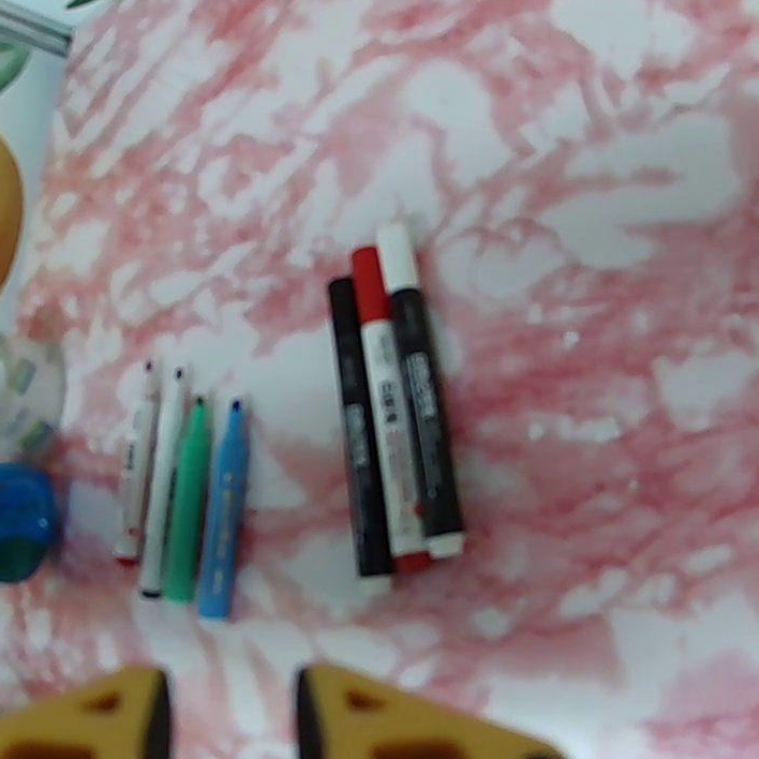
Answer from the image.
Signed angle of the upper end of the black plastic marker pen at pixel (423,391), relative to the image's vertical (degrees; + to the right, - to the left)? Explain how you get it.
Ends: upper (391,224); lower (448,557)
Result: -10
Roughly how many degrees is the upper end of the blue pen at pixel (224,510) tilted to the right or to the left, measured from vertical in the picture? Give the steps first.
Ends: upper (238,400); lower (210,619)
Result: Right by 7 deg.
